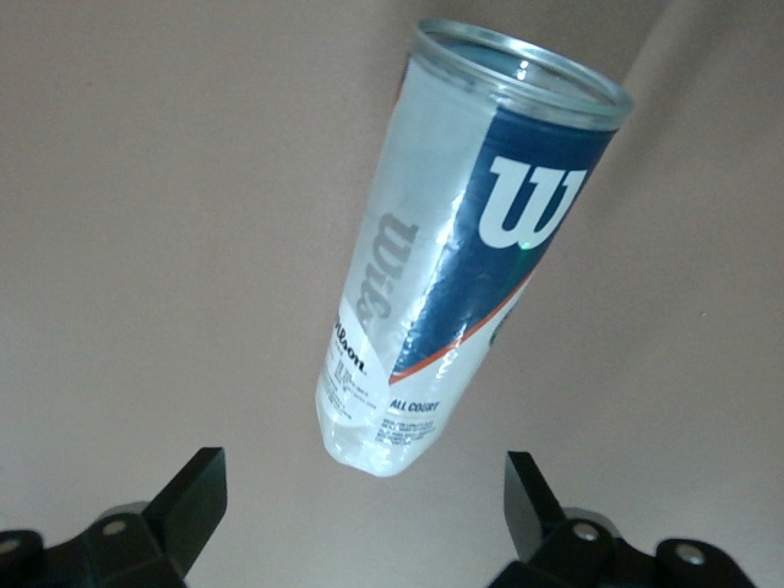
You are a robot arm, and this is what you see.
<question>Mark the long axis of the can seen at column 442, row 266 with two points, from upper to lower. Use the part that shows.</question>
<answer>column 539, row 46 and column 353, row 468</answer>
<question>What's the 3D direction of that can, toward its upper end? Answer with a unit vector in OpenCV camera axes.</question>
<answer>[0.28, -0.75, -0.59]</answer>
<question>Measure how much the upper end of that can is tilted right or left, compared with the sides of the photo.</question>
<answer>Right by 24 degrees.</answer>
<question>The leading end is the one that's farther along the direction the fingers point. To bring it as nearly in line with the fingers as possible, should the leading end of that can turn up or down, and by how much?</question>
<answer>Turn it up by 56 degrees.</answer>
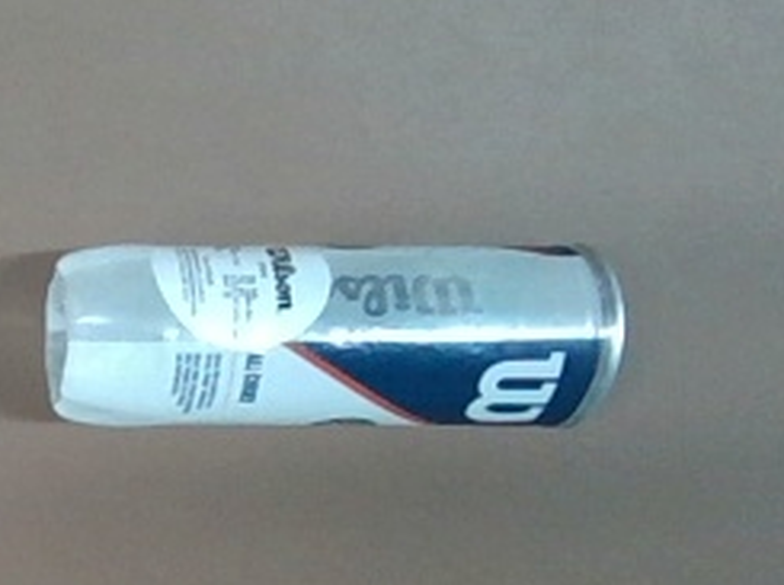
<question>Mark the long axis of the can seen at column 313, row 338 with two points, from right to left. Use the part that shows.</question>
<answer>column 622, row 341 and column 45, row 336</answer>
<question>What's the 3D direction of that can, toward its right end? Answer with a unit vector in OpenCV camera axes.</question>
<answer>[0.93, 0.03, 0.38]</answer>
